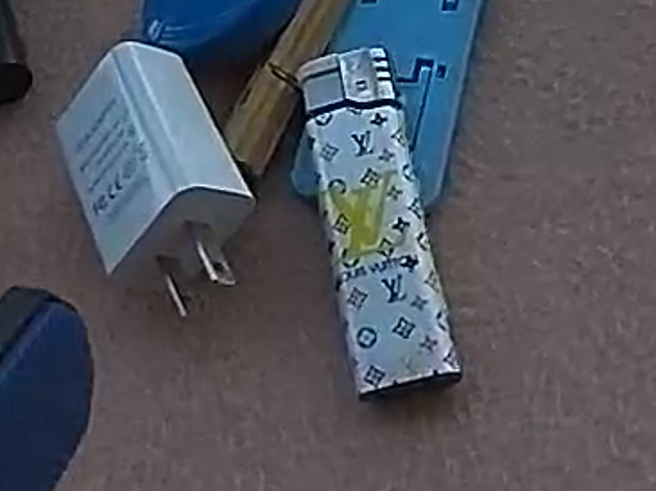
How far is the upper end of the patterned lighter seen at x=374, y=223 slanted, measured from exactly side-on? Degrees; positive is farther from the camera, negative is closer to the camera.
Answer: 23
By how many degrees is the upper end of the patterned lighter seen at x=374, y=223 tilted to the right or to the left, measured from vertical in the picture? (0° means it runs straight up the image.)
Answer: left by 12 degrees
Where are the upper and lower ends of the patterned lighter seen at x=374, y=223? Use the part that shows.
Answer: x=340, y=53 and x=412, y=391
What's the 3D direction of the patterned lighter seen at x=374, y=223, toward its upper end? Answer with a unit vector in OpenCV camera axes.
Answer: [-0.17, -0.92, 0.36]
